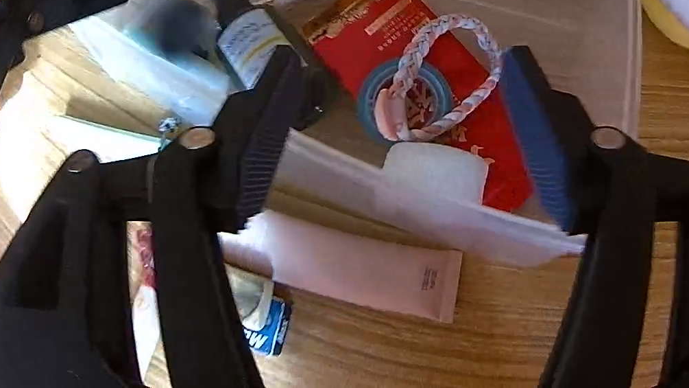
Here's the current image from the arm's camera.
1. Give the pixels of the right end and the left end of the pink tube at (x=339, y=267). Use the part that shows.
(x=458, y=293) and (x=225, y=225)
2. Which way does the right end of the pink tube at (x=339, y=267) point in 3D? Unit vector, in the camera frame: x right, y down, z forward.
[0.95, 0.29, -0.06]
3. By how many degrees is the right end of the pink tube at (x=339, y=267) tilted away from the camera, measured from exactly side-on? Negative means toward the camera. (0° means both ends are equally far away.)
-1
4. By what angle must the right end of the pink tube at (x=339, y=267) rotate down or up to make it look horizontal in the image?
turn it 16 degrees up
